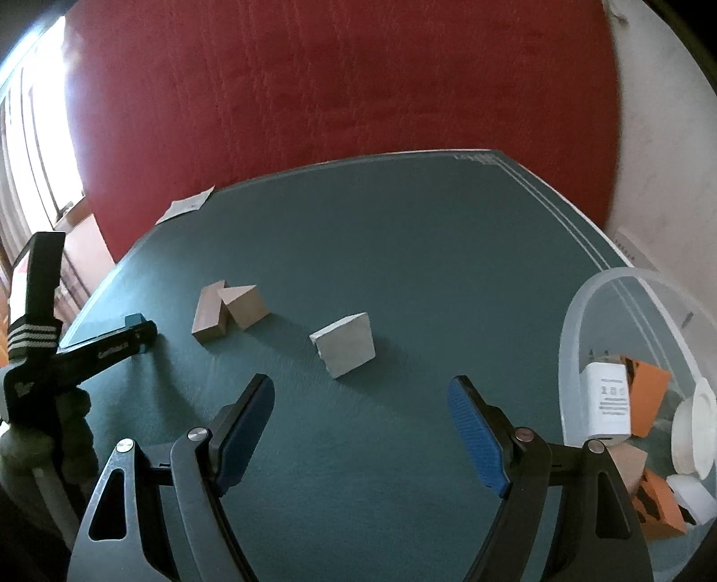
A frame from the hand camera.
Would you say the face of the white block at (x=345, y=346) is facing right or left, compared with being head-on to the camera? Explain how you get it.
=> Normal (right, down, forward): x=0.41, y=0.54, z=-0.74
Result: right
